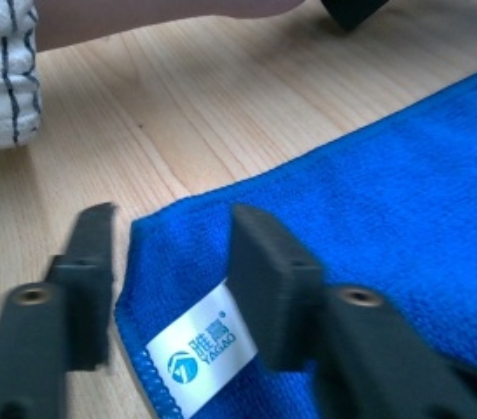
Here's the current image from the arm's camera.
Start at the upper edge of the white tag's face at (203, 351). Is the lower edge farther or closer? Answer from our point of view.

Closer

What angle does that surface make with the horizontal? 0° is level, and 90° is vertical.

1 degree

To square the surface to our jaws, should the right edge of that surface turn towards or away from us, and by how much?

Turn it 7 degrees away from us

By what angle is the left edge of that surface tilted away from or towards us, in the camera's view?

2 degrees towards

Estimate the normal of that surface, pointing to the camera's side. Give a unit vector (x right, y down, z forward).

(0.11, -0.52, -0.85)

